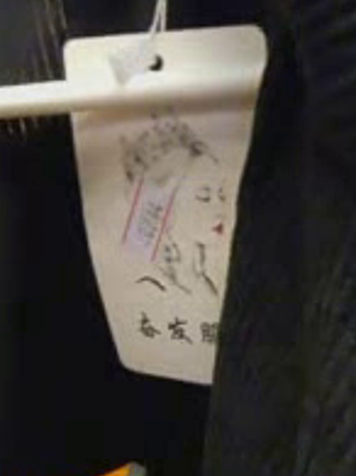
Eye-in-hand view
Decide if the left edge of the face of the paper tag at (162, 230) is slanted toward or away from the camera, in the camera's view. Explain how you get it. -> Normal (right, down, forward): (-0.37, 0.30, -0.88)
Result: Away.
